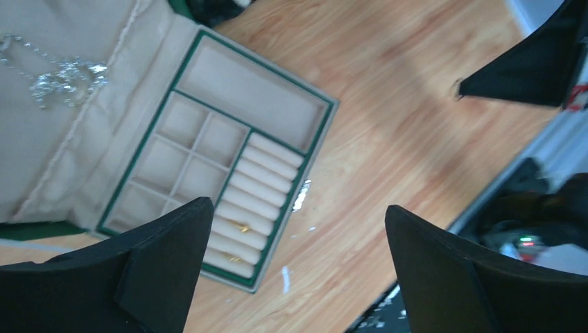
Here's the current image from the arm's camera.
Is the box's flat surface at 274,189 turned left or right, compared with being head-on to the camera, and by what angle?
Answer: 7° right
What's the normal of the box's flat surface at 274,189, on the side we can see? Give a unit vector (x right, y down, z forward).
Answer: [0.19, -0.08, -0.98]
